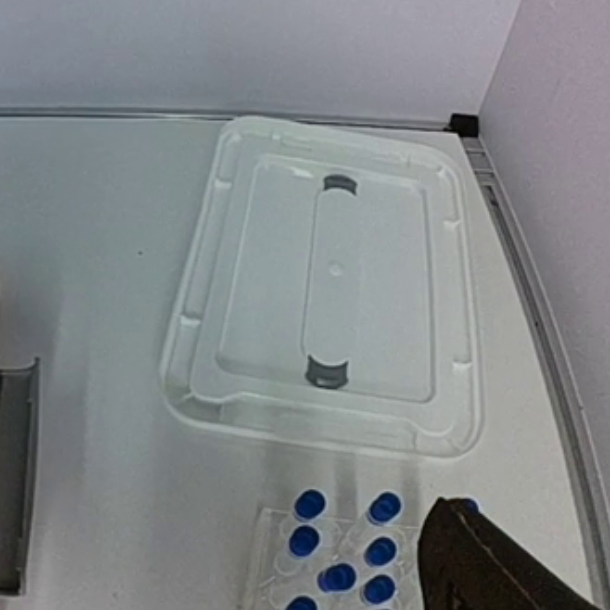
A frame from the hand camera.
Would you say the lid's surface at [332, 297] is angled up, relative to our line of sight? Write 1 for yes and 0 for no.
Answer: 1
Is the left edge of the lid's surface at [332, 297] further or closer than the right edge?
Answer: closer
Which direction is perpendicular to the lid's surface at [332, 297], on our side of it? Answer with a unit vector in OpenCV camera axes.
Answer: x=0.17, y=-0.57, z=-0.80
